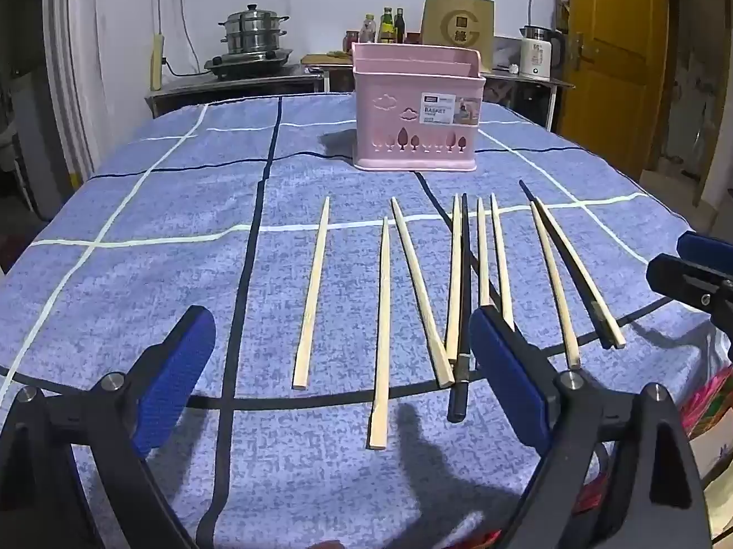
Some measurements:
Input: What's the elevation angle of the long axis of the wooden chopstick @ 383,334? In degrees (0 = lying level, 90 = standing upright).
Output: 1°
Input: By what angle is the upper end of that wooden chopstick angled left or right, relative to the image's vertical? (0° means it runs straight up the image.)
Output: 2° right
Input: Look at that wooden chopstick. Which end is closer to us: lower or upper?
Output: lower
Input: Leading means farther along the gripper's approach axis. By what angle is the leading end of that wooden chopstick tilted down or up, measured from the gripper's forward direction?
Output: 15° up
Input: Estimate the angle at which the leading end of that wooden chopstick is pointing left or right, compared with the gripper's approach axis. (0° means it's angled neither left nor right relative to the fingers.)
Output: 7° right
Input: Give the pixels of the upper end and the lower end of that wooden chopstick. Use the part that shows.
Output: 385,216 and 378,449
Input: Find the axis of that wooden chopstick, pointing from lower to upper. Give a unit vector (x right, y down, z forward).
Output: (0.05, -0.65, 0.76)
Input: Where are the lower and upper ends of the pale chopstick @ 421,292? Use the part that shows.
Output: 445,387 and 393,197
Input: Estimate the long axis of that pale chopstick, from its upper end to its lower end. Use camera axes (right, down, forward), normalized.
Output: (0.07, 0.65, -0.76)
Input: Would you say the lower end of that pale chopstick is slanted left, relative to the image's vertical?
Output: no
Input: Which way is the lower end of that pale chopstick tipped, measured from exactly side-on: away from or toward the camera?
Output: toward
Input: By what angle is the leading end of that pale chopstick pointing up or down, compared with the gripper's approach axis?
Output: 15° up
